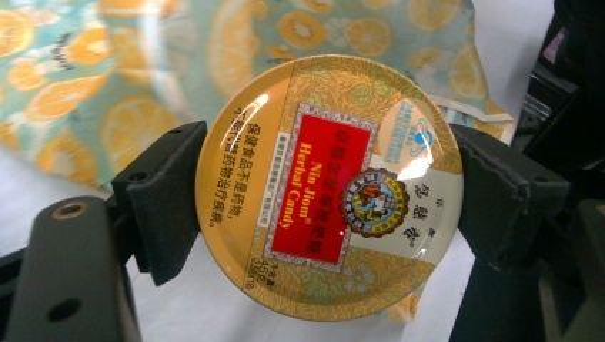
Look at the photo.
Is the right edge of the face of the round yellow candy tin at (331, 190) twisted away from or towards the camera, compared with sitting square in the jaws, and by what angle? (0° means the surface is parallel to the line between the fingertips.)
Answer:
away by 2 deg
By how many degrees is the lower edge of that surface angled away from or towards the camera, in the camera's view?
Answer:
away by 6 deg
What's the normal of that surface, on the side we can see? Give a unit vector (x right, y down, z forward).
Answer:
(0.04, 0.05, -1.00)
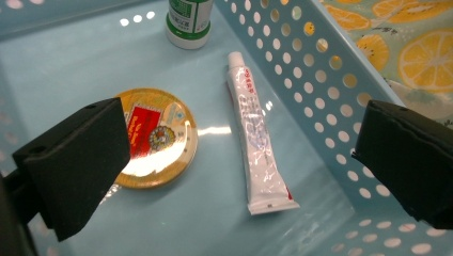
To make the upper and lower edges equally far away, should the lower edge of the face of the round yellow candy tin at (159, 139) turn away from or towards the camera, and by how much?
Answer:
turn it away from the camera by 16 deg
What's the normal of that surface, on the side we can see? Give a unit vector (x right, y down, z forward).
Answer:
(0.20, -0.32, -0.93)
